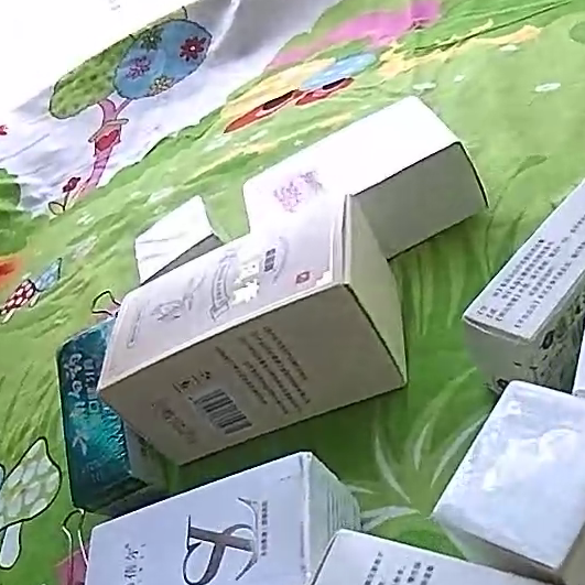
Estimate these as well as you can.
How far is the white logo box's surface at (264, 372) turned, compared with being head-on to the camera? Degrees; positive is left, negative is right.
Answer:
6
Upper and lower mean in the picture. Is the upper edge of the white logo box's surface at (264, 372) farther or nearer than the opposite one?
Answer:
nearer
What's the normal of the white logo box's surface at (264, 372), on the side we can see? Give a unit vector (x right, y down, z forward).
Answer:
[-0.06, 0.62, -0.78]
